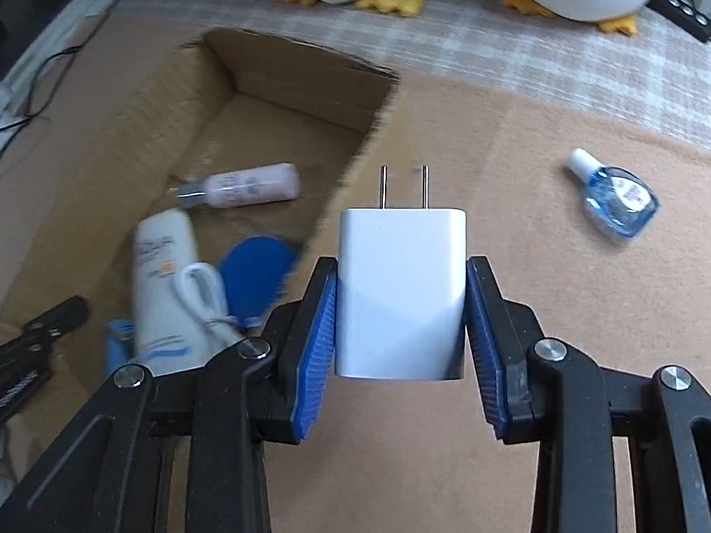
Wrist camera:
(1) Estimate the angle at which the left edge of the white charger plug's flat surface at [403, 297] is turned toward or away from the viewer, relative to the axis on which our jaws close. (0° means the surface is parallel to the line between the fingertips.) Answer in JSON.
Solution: {"direction": "away", "degrees": 2}
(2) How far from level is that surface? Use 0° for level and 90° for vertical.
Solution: 18 degrees
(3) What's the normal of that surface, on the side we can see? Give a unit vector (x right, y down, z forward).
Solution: x=-0.14, y=-0.03, z=-0.99
